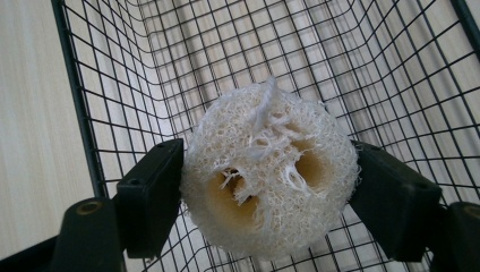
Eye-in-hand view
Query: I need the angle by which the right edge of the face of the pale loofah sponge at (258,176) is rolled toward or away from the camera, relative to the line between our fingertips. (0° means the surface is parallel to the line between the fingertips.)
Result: 2 degrees toward.
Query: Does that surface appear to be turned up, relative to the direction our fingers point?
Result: Yes.
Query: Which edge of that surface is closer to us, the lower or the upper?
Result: Upper.
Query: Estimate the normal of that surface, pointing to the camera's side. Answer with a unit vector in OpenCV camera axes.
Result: x=-0.02, y=0.16, z=-0.99
